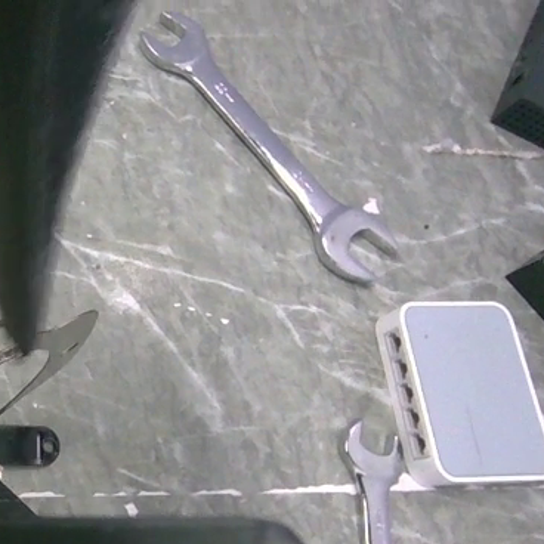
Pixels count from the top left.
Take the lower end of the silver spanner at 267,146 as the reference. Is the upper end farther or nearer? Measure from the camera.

Farther.

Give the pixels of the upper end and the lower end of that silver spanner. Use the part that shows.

156,18 and 379,277

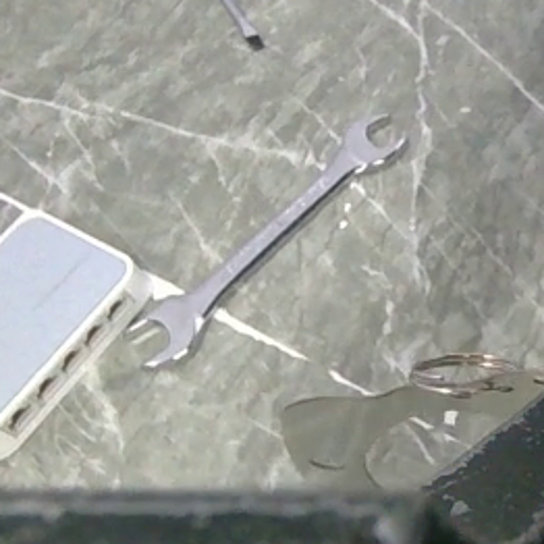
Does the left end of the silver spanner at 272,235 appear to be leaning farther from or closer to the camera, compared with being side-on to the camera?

Closer.

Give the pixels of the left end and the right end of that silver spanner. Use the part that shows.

138,360 and 393,121

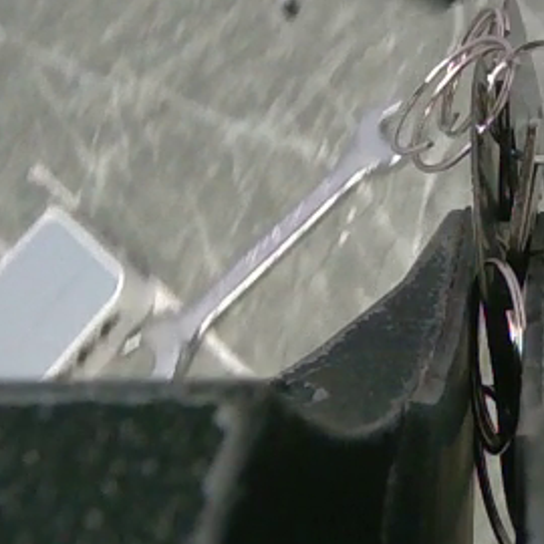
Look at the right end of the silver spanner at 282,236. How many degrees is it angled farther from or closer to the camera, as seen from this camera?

Closer by 7 degrees.

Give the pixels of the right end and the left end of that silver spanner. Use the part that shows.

406,118 and 144,368

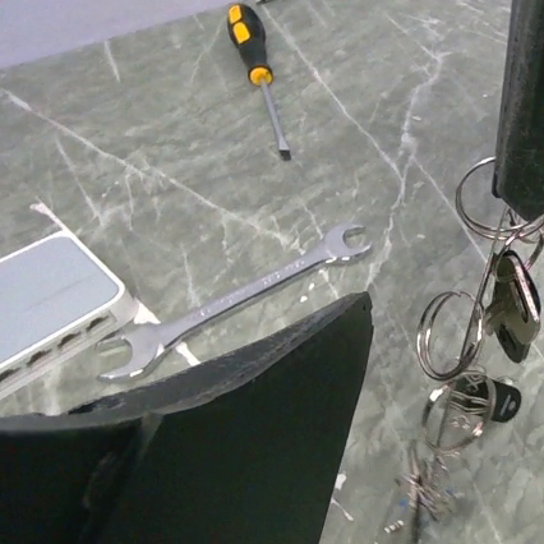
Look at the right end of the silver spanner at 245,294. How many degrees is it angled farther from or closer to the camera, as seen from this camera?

Farther by 8 degrees.

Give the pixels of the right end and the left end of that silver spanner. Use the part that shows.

366,231 and 95,372

